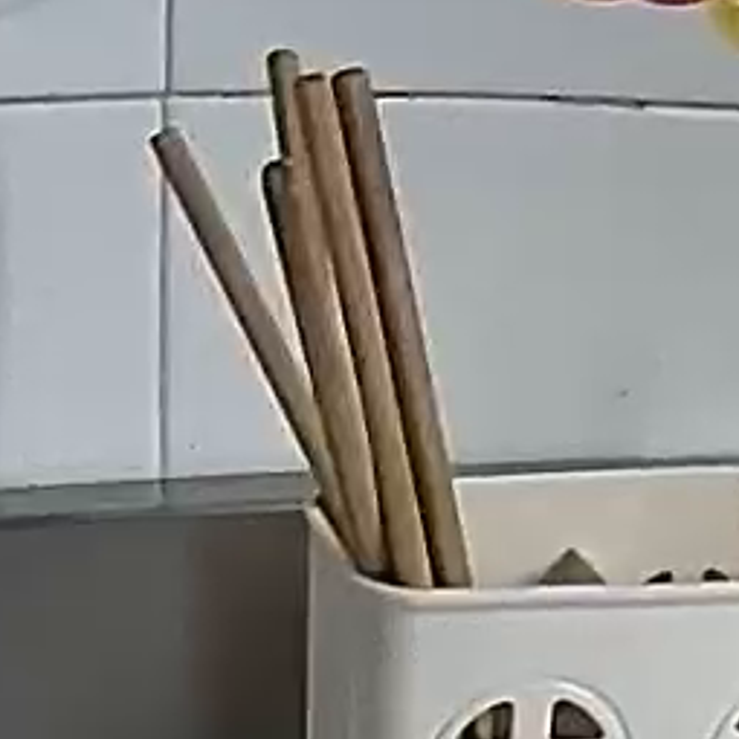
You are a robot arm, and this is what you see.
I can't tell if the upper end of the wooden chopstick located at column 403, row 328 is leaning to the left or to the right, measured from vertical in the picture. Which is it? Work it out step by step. Ends: upper column 352, row 69; lower column 454, row 588
Result: left
